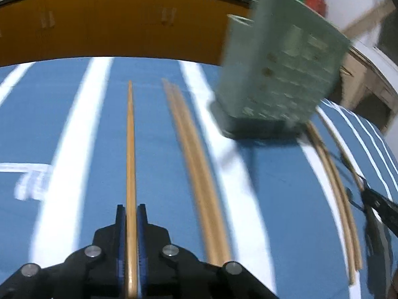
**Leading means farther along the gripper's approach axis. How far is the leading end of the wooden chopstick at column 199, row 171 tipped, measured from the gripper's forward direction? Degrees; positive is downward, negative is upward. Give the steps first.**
Ends: upper column 167, row 78; lower column 220, row 265
Axis, lower to upper (right, down, forward): x=-0.25, y=-0.74, z=0.63
Fingers: x=-0.33, y=-0.21, z=0.92
Result: -35

